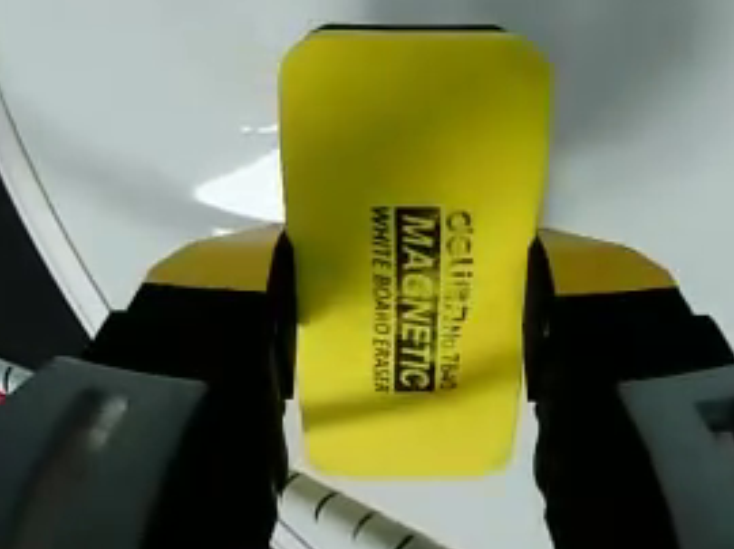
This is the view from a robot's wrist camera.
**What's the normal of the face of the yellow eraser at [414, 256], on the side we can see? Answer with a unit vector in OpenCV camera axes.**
(-0.08, 0.44, -0.90)

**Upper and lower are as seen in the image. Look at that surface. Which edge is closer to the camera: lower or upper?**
the upper edge

